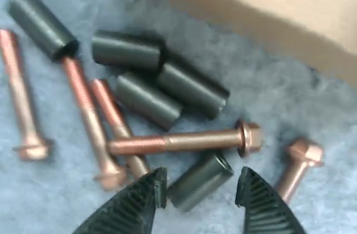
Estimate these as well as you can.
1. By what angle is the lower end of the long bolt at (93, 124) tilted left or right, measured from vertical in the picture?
Right by 19°
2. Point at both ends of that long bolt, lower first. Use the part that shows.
(114, 188) and (69, 56)
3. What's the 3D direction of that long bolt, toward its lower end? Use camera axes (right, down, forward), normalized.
x=0.31, y=0.95, z=0.00
